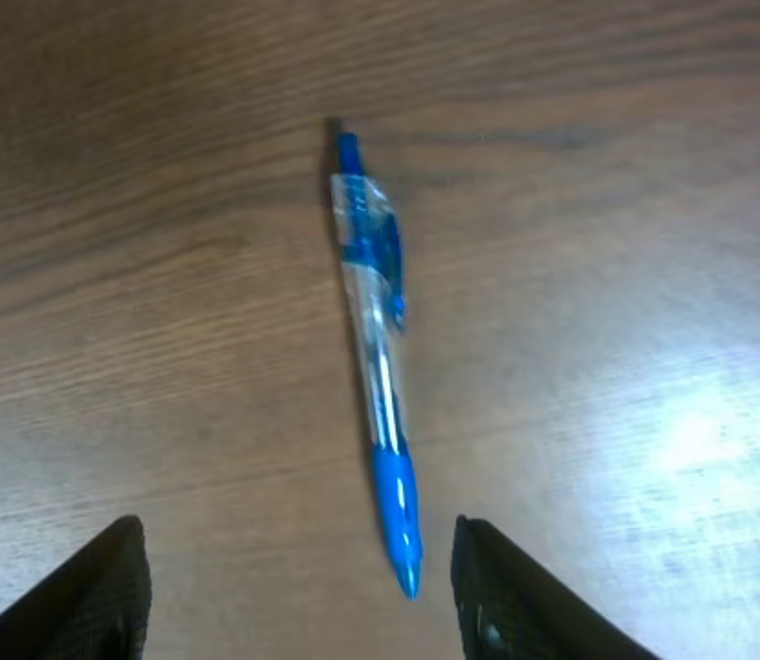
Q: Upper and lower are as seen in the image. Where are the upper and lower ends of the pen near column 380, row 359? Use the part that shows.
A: column 353, row 131 and column 409, row 598
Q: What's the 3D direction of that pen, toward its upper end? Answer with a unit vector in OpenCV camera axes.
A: (-0.11, -0.96, -0.24)
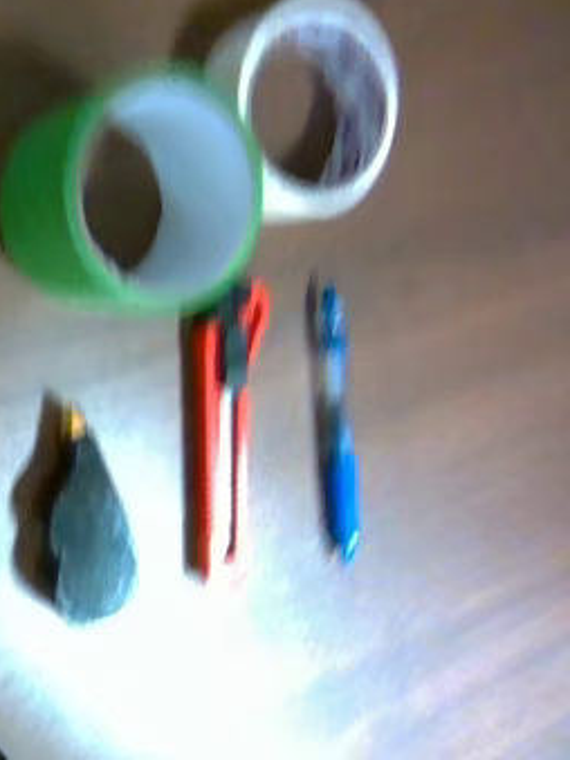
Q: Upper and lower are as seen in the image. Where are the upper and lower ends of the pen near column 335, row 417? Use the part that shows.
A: column 324, row 277 and column 345, row 561
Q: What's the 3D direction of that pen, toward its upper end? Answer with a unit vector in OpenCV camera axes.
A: (-0.06, -0.98, -0.19)
